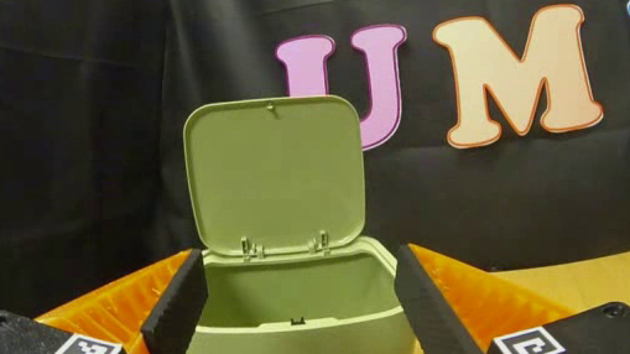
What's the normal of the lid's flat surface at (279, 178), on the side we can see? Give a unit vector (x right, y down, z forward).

(0.19, 0.32, -0.93)

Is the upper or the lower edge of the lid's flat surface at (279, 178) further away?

lower

